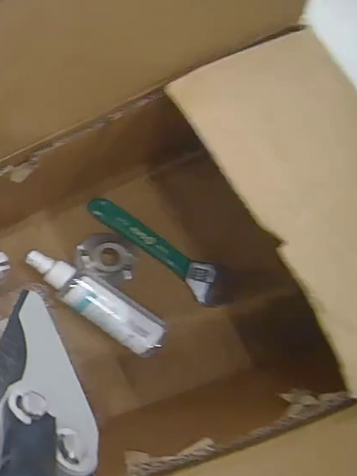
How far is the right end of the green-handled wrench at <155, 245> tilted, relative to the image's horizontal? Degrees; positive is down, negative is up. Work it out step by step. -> Ends: right <226, 297>; left <91, 200>
Result: 36
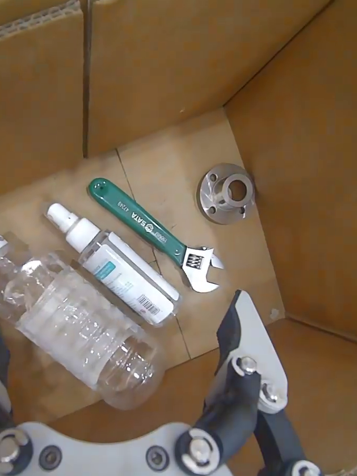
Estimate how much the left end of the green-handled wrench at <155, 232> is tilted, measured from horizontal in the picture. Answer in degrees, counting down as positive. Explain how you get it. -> Ends: left <91, 181>; right <220, 284>
Result: -38
